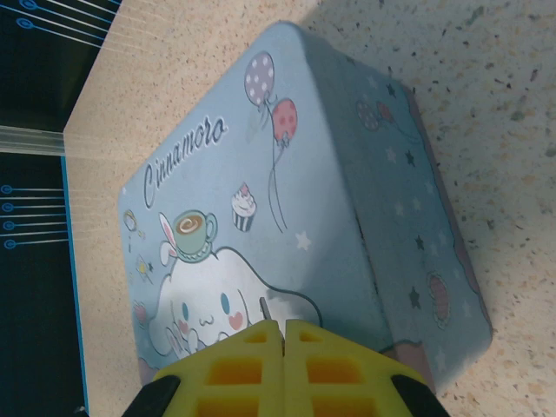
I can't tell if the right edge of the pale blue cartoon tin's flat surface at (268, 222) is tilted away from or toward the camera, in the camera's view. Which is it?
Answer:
toward the camera
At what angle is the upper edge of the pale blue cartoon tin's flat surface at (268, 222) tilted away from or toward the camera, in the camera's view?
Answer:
3 deg toward the camera
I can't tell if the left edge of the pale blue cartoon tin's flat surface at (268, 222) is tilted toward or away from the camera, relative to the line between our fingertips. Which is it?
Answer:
away from the camera
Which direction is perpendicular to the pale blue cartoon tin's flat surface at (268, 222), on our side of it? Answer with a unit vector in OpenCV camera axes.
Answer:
(-0.73, 0.01, -0.69)
